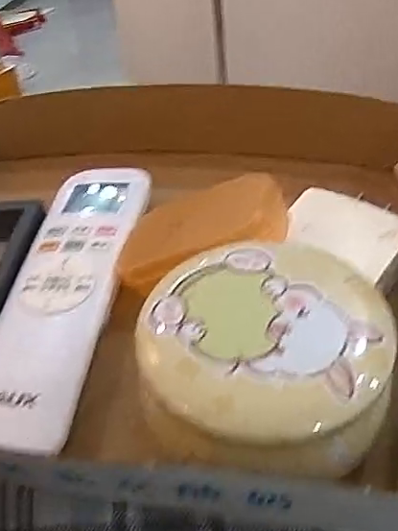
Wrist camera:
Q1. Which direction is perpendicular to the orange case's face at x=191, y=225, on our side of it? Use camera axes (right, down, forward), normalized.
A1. x=-0.54, y=-0.64, z=-0.55

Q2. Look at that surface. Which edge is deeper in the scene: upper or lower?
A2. Upper

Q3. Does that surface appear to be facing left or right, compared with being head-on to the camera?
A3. Left

